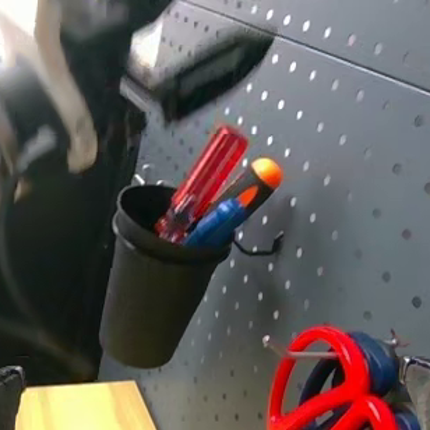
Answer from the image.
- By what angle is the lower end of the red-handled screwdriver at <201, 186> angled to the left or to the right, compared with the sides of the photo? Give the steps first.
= Ends: lower <165, 239>; upper <239, 131>
Result: to the left by 34°
